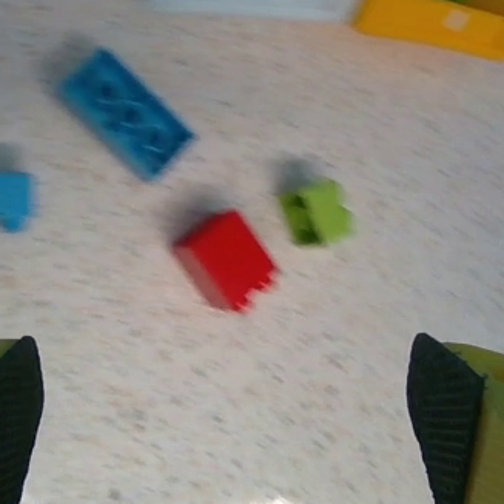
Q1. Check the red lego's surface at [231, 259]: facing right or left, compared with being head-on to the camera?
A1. right

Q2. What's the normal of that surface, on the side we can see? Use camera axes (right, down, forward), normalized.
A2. (0.42, -0.03, -0.91)

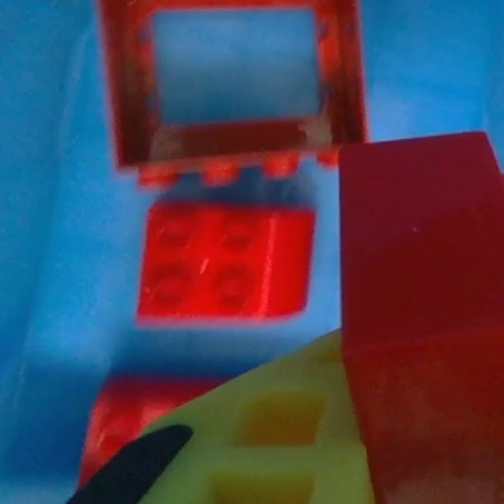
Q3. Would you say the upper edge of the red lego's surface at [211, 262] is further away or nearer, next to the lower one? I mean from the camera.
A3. nearer

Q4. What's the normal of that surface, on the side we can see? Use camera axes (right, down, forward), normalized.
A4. (0.02, 0.23, -0.97)

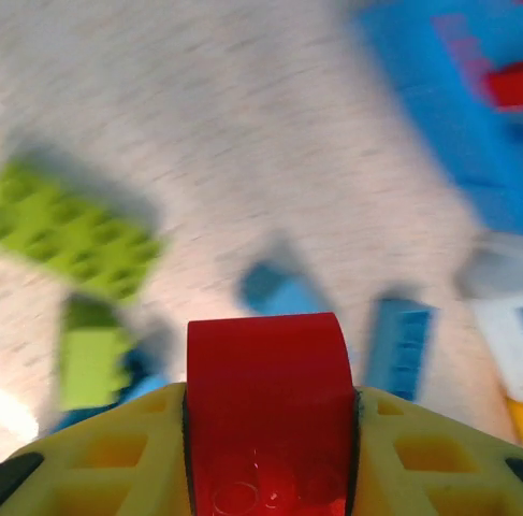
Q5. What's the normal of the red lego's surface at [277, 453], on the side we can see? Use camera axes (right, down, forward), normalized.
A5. (0.08, 0.06, -0.99)

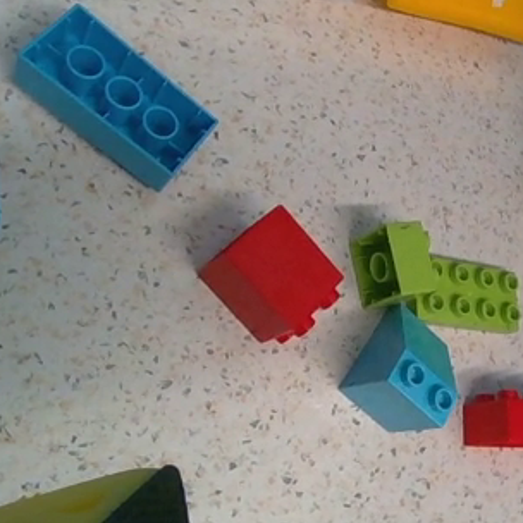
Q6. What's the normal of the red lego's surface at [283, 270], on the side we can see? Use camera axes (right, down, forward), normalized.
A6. (0.38, -0.25, -0.89)

